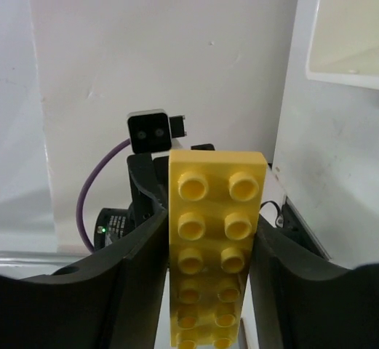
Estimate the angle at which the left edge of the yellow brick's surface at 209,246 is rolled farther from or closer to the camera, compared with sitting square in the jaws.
Closer to the camera by 2°
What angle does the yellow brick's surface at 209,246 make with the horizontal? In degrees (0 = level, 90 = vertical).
89°
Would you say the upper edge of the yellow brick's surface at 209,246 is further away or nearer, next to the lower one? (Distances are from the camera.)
Nearer
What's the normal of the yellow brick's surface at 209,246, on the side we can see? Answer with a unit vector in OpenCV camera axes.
[-0.06, 0.41, -0.91]
